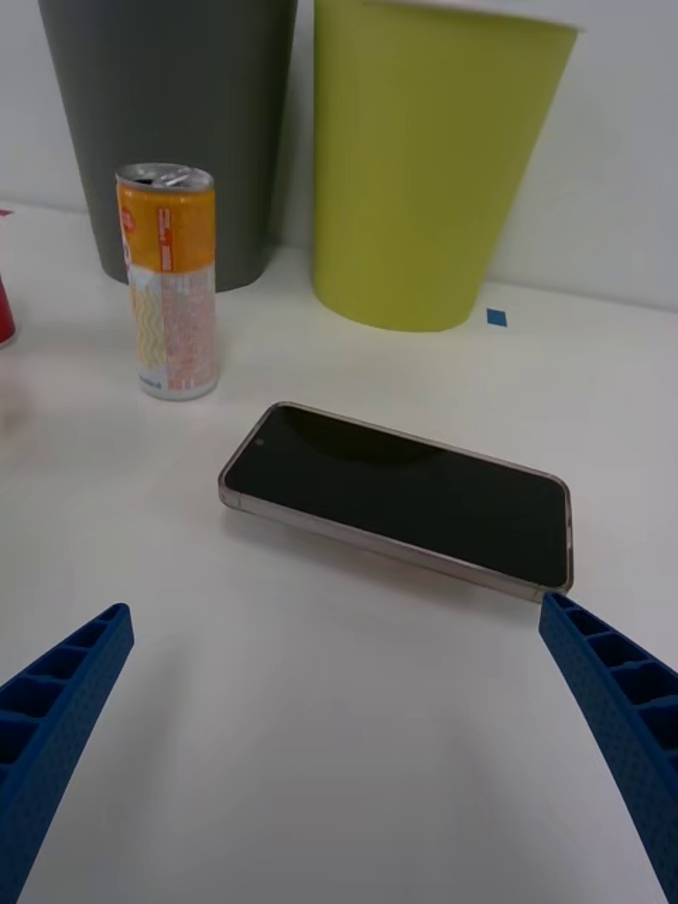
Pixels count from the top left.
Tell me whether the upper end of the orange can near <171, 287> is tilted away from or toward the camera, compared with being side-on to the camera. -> Toward.
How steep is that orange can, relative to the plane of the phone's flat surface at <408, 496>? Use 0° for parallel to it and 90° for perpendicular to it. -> 89°.
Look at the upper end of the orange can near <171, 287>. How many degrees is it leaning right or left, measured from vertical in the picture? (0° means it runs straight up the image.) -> Left by 3°.
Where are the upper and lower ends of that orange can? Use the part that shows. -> <164, 164> and <178, 399>
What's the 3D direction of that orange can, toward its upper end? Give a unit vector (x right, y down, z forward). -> (0.13, -0.77, -0.62)
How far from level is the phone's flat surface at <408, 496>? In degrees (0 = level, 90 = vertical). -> 1°.
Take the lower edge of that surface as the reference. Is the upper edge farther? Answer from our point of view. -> Yes.
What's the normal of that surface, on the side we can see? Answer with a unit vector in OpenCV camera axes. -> (0.12, -0.77, -0.63)
